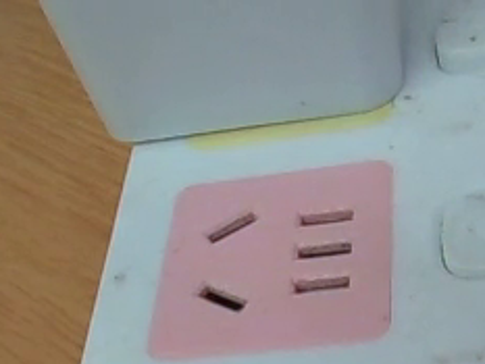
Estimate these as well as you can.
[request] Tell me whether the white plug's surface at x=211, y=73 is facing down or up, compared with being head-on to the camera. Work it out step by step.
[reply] Normal (right, down, forward): [-0.13, 0.70, -0.71]
Result: Down
